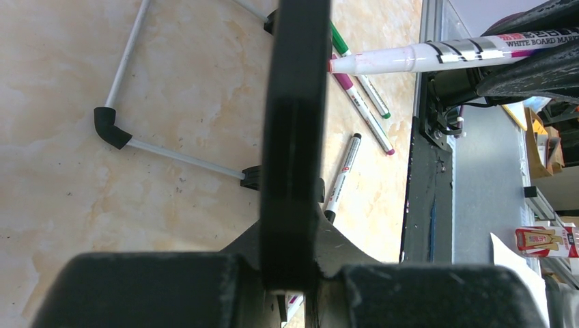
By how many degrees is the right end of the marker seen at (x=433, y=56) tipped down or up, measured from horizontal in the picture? 6° up
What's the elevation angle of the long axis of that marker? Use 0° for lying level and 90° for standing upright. 39°
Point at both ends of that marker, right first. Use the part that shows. (x=578, y=41) and (x=328, y=66)
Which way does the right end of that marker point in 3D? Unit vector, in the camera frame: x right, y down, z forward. x=0.99, y=-0.11, z=0.01
